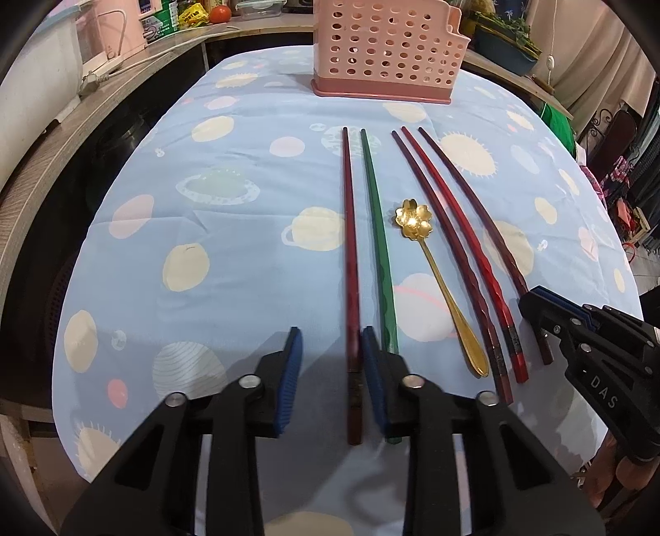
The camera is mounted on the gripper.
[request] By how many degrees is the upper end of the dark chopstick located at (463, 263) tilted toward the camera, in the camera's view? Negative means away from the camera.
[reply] -24
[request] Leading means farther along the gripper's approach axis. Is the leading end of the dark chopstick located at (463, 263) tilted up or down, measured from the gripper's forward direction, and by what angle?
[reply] 49 deg up
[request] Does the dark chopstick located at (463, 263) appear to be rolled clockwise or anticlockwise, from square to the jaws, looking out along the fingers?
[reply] anticlockwise
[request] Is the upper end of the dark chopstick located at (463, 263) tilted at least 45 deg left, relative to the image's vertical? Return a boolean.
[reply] false
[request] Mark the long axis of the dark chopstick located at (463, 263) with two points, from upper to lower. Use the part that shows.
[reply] (392, 131) and (506, 405)
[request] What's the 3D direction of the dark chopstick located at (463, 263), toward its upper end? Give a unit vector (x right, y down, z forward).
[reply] (-0.19, -0.88, 0.43)
